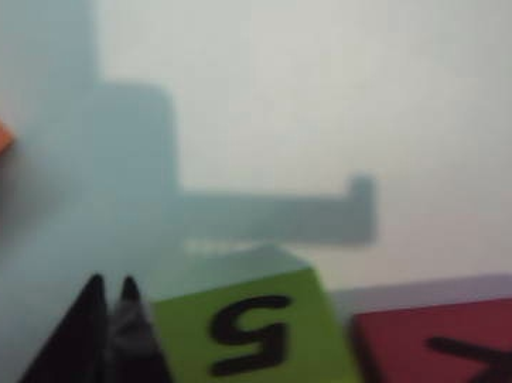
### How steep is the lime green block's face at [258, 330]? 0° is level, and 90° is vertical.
88 degrees

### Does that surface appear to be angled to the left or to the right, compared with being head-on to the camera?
to the left

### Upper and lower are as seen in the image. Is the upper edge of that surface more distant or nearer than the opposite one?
more distant

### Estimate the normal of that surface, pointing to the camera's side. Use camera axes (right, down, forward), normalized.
x=-0.19, y=-0.92, z=-0.34

